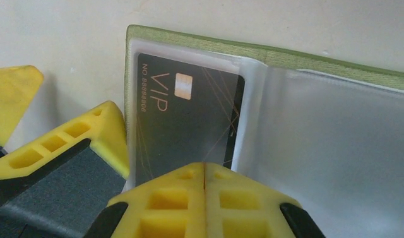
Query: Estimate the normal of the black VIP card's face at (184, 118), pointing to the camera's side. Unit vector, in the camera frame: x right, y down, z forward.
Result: (-0.53, 0.30, -0.80)
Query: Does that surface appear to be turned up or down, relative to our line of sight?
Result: Down.
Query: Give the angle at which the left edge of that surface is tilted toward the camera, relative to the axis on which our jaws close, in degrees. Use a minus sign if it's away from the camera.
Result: -32
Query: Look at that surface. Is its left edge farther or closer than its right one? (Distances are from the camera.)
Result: Farther.
